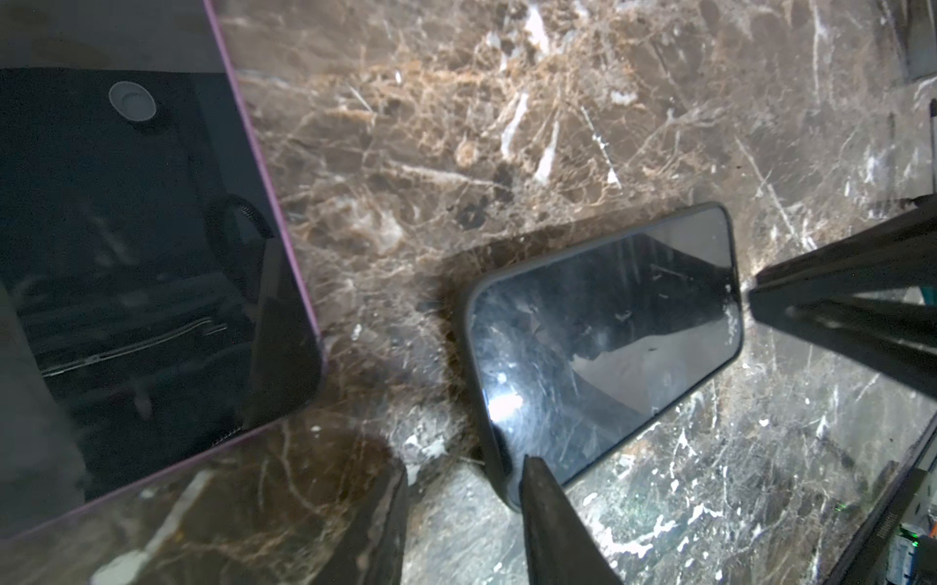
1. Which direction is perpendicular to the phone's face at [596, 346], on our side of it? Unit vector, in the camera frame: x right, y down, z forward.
(0.46, 0.02, -0.89)
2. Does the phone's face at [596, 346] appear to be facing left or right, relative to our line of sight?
right
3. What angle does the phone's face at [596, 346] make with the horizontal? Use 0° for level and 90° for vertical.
1°
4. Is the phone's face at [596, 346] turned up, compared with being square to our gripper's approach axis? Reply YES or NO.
YES
